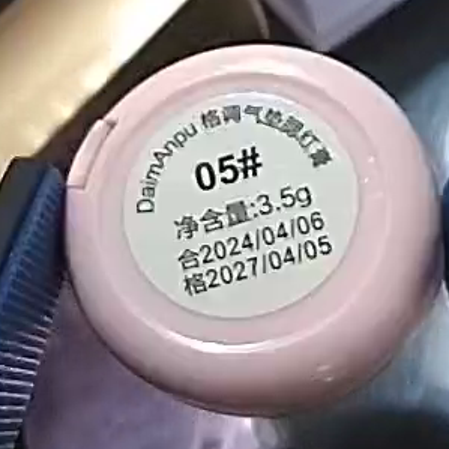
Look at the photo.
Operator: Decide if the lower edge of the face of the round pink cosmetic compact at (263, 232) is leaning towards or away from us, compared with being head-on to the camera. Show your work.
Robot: Normal (right, down, forward): (-0.21, -0.27, -0.94)
Result: Towards.
